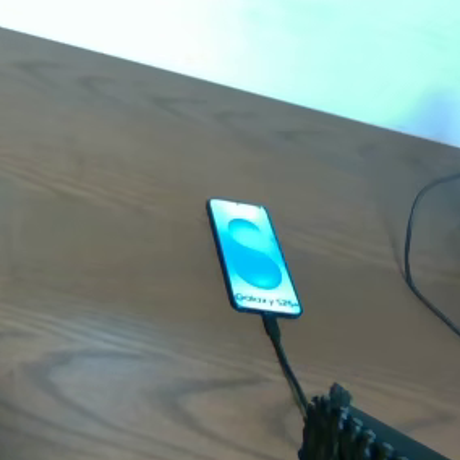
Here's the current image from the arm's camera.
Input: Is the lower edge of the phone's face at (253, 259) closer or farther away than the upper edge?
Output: Closer.
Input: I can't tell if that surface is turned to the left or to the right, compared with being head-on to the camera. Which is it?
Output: Right.
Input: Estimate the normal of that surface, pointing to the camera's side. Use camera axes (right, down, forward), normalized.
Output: x=0.40, y=-0.68, z=-0.61
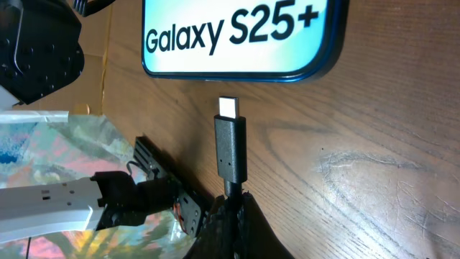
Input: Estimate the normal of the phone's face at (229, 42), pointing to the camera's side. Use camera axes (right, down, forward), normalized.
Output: x=-0.64, y=0.08, z=-0.76
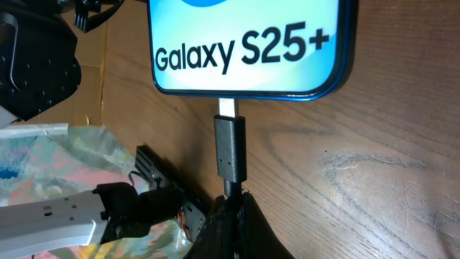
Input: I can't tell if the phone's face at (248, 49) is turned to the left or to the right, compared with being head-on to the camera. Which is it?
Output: Left.
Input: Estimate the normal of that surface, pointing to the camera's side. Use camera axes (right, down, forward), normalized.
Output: x=-0.56, y=0.22, z=-0.80
